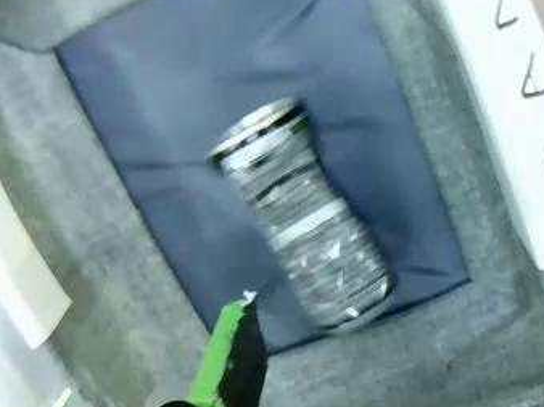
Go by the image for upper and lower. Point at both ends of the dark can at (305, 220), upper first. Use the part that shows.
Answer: (245, 115) and (367, 323)
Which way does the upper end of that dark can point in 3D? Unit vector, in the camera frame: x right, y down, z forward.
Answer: (-0.48, -0.81, -0.33)
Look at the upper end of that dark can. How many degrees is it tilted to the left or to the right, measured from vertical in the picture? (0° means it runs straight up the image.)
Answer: 30 degrees left.
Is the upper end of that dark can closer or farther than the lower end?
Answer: Closer.
